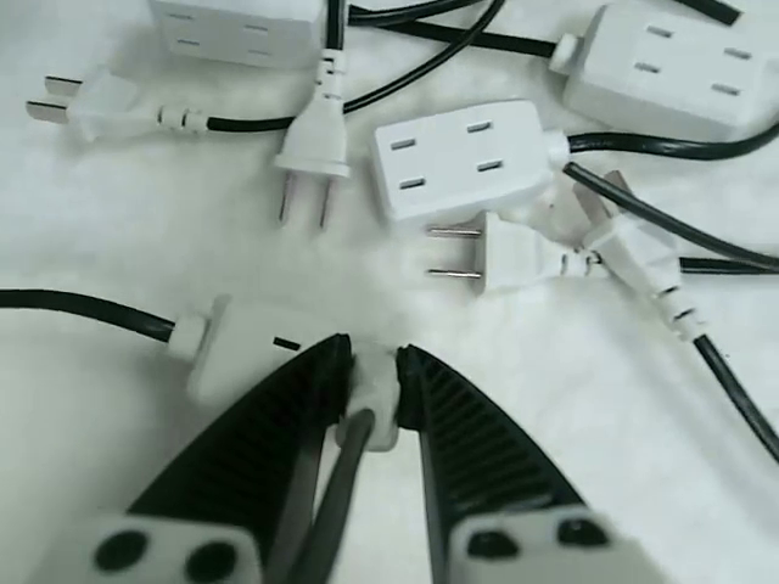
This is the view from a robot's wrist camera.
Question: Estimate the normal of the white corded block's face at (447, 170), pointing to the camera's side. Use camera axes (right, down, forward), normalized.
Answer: (0.01, -0.04, -1.00)

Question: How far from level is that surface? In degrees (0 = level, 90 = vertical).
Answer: 3°

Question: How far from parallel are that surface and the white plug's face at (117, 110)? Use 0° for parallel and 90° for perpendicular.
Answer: 1°

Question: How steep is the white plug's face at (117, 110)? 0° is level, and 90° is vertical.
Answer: 2°

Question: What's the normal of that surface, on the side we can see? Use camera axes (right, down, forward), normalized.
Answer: (0.00, -0.06, -1.00)

